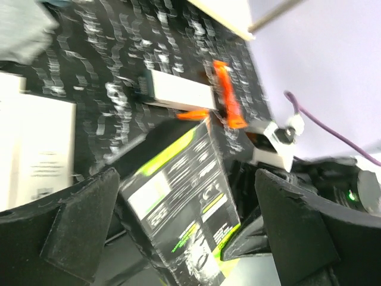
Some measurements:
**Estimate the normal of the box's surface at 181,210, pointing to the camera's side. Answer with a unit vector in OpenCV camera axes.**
[0.65, 0.16, -0.74]

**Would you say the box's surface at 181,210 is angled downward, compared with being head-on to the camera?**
yes

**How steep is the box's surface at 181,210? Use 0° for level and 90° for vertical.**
23°

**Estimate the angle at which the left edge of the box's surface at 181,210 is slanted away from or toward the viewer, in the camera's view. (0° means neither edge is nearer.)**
toward the viewer by 42°

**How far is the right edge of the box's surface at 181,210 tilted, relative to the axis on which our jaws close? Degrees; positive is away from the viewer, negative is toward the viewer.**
41

